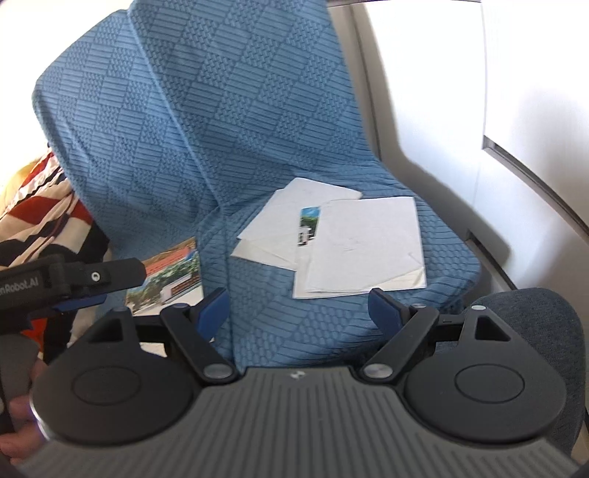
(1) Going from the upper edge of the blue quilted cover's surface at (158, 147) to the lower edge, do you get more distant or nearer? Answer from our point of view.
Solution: more distant
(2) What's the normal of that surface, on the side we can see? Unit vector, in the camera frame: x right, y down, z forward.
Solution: [0.07, 0.59, -0.80]
